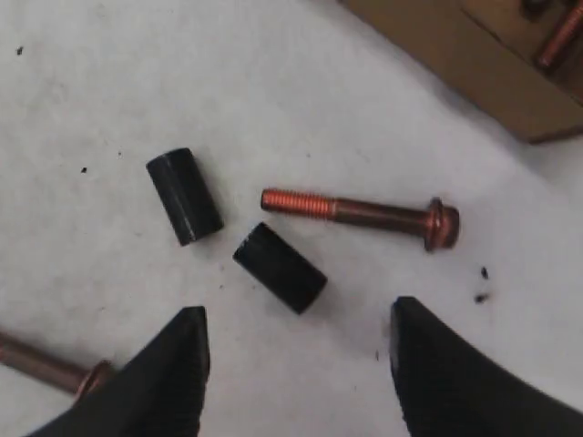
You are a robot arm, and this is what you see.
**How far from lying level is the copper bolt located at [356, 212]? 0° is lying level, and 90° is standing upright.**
3 degrees

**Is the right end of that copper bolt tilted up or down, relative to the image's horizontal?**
down

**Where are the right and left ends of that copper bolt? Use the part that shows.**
[459, 230] and [261, 197]

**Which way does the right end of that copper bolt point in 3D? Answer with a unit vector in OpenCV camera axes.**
[0.98, 0.17, -0.06]

